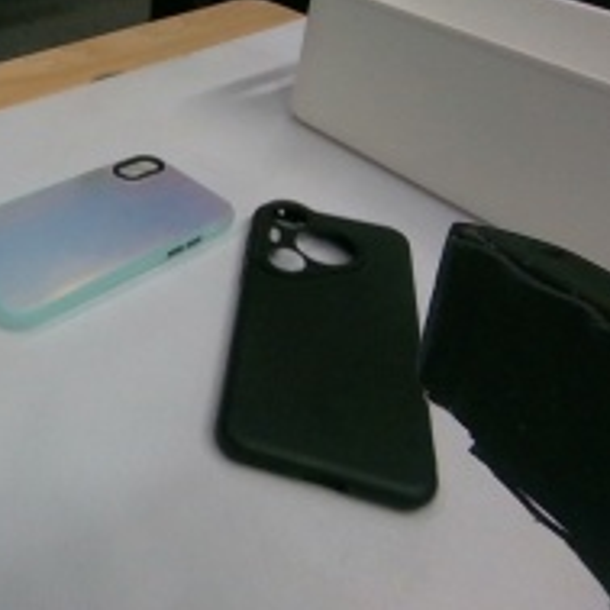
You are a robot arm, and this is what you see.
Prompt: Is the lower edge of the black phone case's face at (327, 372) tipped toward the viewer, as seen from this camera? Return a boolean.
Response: true

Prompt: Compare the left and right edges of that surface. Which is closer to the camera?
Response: left

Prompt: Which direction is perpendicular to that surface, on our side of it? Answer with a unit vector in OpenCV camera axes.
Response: (0.27, -0.71, -0.65)

